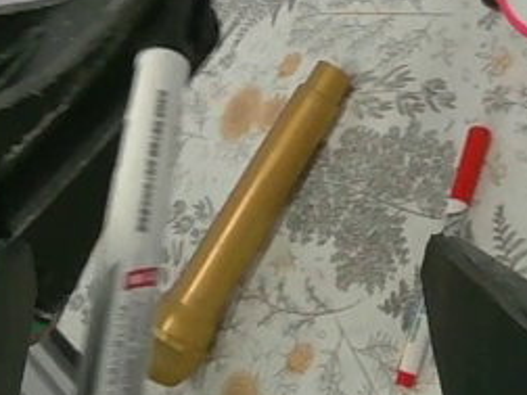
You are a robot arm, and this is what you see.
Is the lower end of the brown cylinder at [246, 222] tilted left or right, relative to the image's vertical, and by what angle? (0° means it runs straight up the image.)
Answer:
30° left.
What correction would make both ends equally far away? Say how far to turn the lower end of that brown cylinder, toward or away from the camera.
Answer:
Turn it 3° toward the camera.
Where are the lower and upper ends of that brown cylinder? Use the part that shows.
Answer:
[154, 380] and [335, 66]
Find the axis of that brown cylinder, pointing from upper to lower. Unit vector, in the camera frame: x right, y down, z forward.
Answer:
(-0.50, 0.87, 0.02)
